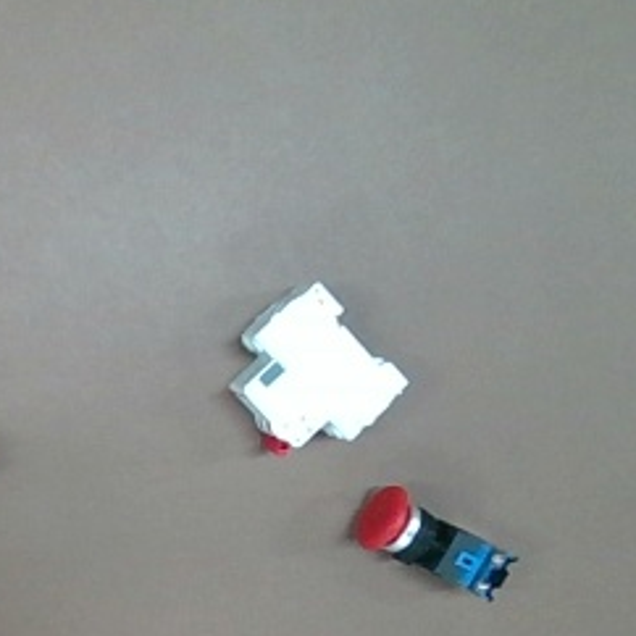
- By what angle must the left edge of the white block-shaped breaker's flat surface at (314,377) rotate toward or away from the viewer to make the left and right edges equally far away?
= Turn it away from the viewer by 20°
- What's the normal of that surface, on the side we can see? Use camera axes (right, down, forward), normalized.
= x=0.34, y=-0.02, z=-0.94
